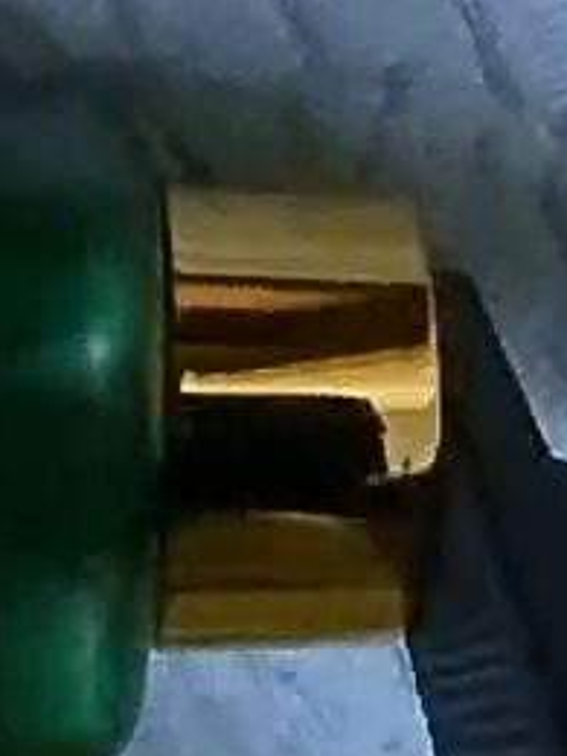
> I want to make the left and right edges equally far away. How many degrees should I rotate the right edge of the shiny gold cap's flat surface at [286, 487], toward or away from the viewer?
Turn it 5 degrees toward the viewer.
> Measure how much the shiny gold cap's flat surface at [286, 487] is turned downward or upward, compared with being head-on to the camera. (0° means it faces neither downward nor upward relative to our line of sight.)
17 degrees down.
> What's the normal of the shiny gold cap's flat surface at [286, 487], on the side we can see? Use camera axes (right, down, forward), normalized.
(0.08, 0.23, -0.97)
